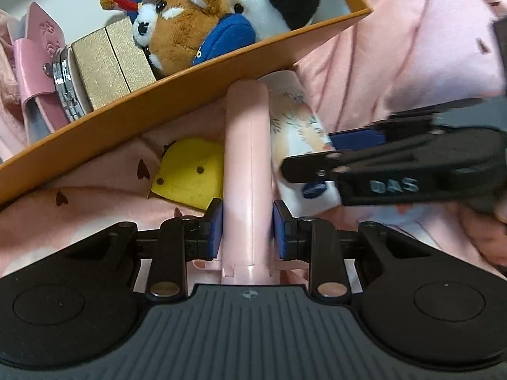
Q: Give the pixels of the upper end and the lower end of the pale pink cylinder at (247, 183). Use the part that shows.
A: (244, 80) and (249, 285)
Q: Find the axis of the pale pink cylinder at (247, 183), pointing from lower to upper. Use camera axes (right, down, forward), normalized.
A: x=-0.03, y=-0.94, z=0.34
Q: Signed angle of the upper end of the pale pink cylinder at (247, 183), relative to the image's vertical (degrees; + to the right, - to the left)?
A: -1
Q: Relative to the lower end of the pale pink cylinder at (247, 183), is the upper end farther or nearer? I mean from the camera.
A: Farther.
